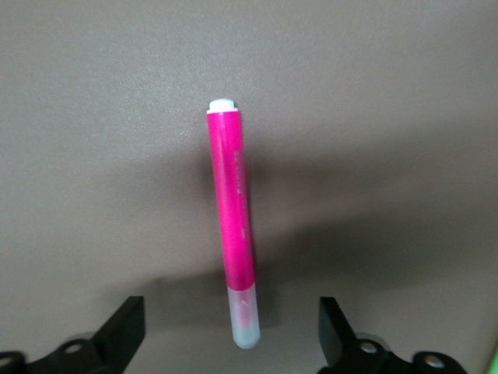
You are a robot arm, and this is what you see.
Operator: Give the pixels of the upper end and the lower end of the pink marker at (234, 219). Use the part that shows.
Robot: (222, 99) and (246, 348)
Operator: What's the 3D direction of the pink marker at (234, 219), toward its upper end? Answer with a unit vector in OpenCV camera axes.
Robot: [-0.08, -0.97, -0.23]
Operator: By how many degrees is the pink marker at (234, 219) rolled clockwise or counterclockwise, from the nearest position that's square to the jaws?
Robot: counterclockwise by 3°
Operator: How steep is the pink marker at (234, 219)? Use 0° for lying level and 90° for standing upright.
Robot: 0°
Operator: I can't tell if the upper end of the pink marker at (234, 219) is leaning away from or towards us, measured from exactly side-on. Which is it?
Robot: towards us
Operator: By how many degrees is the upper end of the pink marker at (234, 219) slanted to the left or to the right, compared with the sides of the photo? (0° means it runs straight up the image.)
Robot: to the left by 6°
